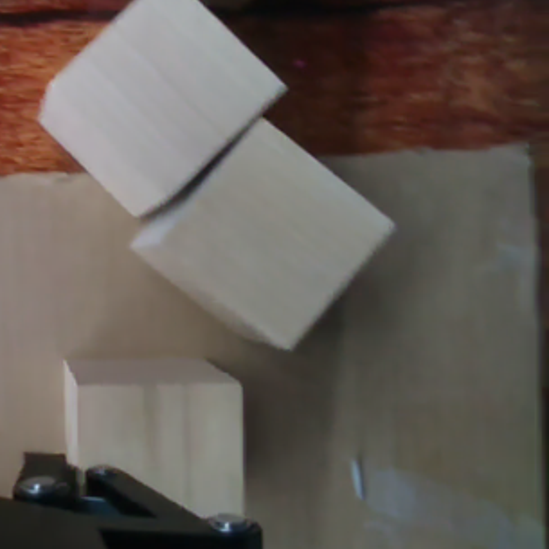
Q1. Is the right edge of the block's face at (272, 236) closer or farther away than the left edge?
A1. farther away

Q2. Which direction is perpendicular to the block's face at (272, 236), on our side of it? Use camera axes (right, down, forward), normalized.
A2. (0.30, 0.00, -0.95)

